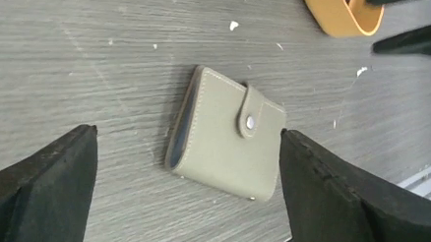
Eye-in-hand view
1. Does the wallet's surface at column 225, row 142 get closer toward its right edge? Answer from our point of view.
Nope
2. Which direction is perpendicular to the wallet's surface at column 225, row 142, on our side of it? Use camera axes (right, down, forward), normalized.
[0.70, 0.08, -0.71]
